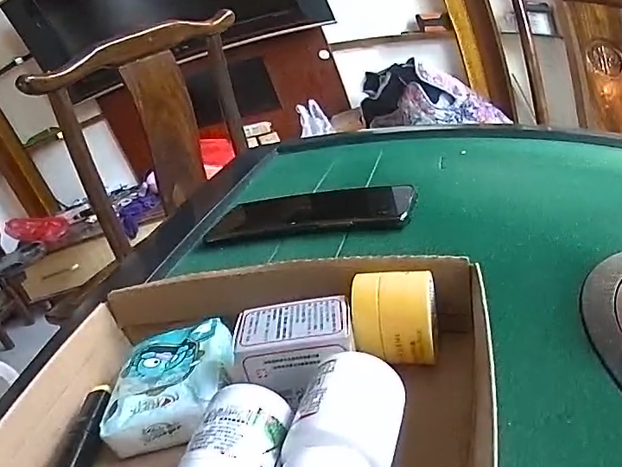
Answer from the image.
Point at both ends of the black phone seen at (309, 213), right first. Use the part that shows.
(418, 204) and (201, 230)
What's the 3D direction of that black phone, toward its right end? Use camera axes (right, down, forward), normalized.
(0.94, -0.14, -0.32)
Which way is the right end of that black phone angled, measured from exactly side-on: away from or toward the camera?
toward
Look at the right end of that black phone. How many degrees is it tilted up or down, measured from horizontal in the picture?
up by 7°
